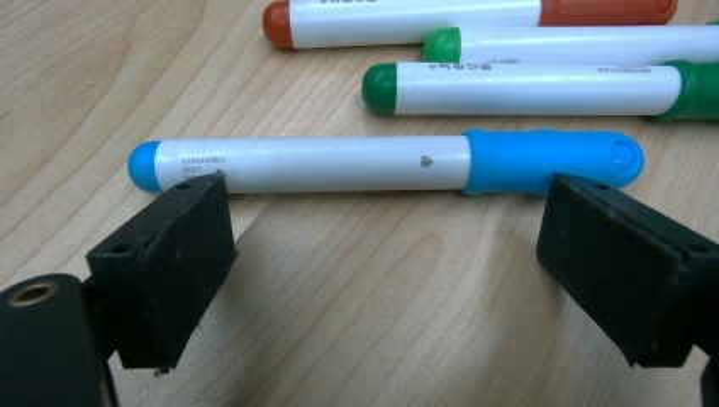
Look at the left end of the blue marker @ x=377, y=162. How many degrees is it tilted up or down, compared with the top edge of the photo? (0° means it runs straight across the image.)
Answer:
0°
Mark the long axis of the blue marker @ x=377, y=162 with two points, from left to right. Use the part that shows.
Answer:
x=127, y=162 and x=643, y=164
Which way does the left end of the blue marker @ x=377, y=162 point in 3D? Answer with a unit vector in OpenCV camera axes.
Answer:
[-1.00, -0.01, 0.02]
